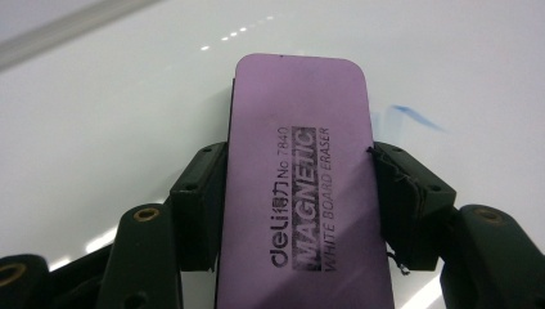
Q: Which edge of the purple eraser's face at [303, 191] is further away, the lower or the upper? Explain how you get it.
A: Normal (right, down, forward): [0.06, -0.37, -0.93]
Result: the upper edge
